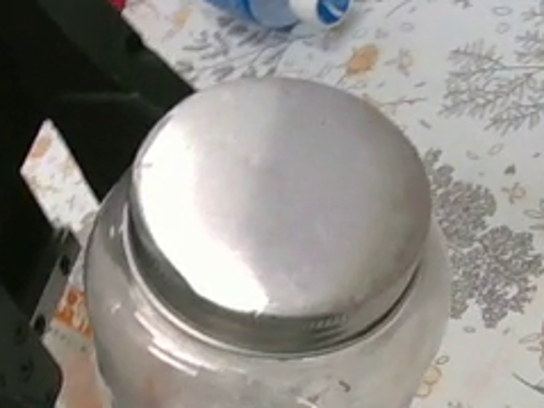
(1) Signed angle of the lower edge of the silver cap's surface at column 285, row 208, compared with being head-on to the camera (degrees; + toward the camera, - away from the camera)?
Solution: 36
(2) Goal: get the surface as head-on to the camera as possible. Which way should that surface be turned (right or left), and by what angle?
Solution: turn it left by 4°
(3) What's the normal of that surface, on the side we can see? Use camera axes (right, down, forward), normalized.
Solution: (0.05, -0.59, -0.81)
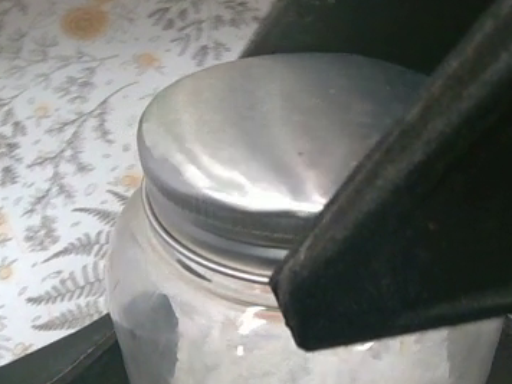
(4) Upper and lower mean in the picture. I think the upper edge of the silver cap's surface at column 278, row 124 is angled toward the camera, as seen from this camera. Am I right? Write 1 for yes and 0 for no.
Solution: 0
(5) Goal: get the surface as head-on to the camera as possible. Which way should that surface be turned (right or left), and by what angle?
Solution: turn it left by 3°
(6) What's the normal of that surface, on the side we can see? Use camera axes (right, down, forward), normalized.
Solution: (0.00, -0.82, -0.58)
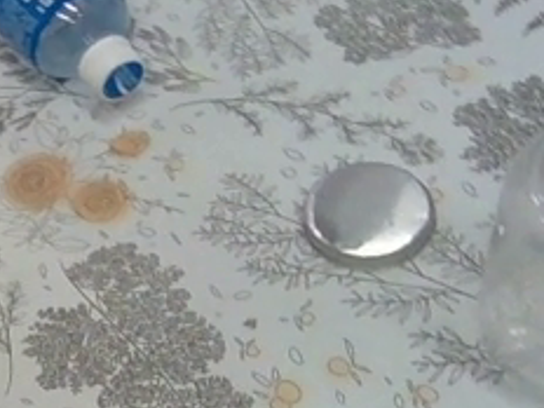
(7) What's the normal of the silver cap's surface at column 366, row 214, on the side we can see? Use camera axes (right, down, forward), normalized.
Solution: (-0.12, -0.51, -0.85)
